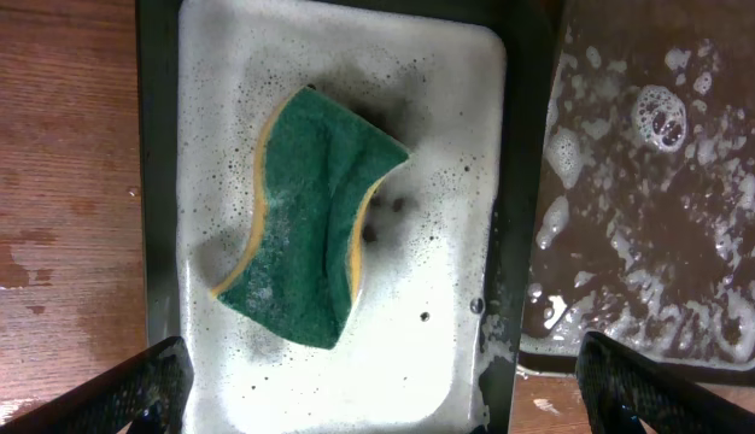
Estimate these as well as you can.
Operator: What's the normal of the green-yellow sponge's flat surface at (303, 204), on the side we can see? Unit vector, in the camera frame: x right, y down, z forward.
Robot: [0.16, 0.12, -0.98]
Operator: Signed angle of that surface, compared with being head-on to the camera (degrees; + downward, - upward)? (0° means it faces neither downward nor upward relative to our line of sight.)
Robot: 5
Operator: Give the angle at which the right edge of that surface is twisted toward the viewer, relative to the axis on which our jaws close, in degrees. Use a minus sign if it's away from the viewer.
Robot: -11
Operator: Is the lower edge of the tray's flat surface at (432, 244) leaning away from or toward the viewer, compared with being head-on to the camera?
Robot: away from the viewer
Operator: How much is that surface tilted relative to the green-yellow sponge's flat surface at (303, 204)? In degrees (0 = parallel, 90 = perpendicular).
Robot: 3 deg
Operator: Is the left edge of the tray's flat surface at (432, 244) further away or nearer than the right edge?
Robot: nearer
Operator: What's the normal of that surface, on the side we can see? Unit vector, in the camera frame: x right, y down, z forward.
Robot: [0.21, 0.14, -0.97]
